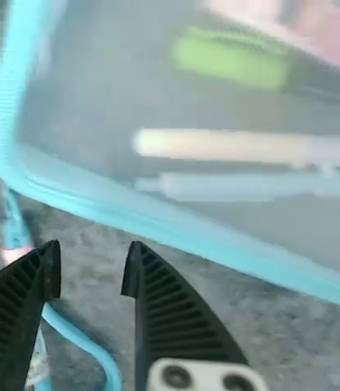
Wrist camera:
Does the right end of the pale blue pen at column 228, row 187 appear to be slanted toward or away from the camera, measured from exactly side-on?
Away.

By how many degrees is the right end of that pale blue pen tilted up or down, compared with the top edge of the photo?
Up by 1 degree.

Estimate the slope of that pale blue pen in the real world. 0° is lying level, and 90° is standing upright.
1 degree.

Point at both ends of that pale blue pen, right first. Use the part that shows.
column 339, row 186 and column 135, row 188

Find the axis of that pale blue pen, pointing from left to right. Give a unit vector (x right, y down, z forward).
(0.97, -0.01, 0.23)

